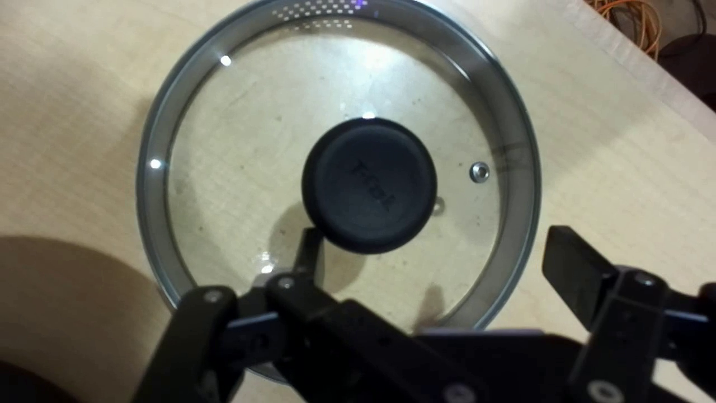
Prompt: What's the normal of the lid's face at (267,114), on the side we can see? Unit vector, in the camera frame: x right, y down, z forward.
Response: x=0.14, y=0.00, z=-0.99

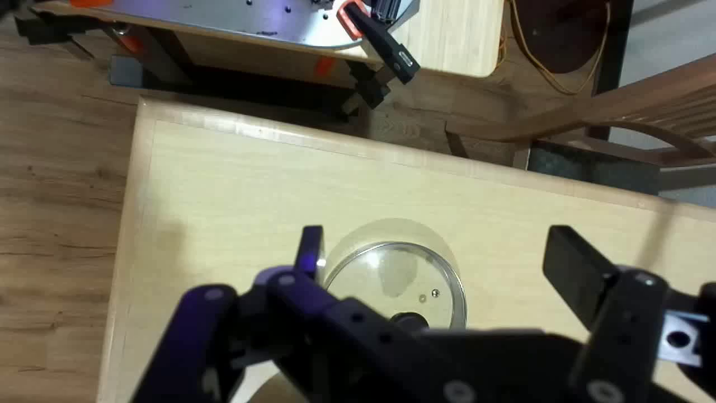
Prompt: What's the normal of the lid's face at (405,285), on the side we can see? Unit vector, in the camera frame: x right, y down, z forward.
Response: x=0.24, y=0.05, z=-0.97

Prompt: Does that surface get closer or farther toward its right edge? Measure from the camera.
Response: farther

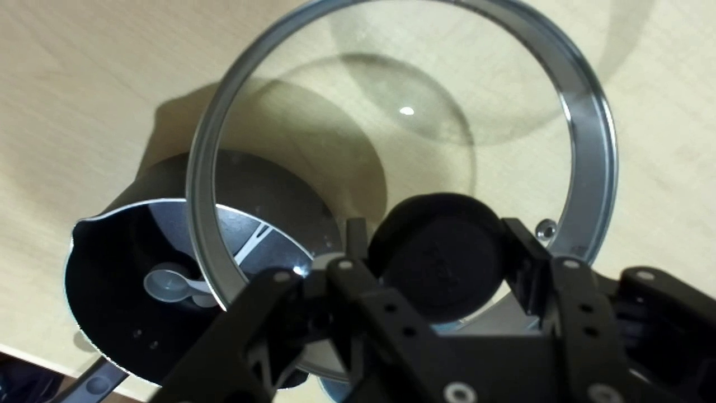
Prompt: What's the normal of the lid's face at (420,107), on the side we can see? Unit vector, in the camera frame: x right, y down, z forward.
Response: x=0.00, y=0.49, z=-0.87

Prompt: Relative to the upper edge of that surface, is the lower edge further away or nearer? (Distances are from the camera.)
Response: further away

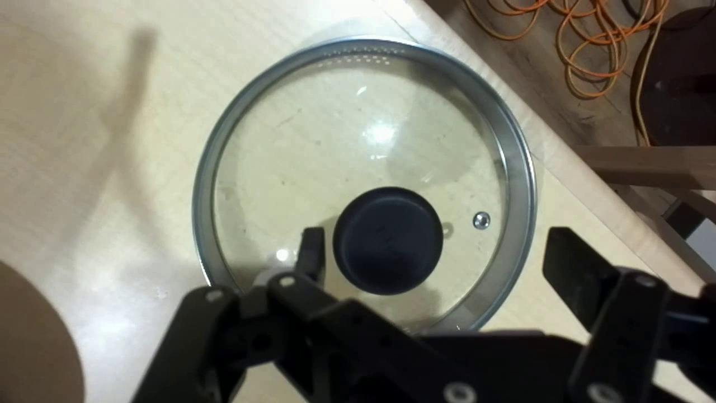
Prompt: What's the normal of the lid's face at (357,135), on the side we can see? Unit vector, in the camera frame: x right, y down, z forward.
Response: x=0.11, y=0.17, z=-0.98

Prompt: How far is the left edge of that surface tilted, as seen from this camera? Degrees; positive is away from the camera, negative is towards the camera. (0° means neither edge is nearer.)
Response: -6

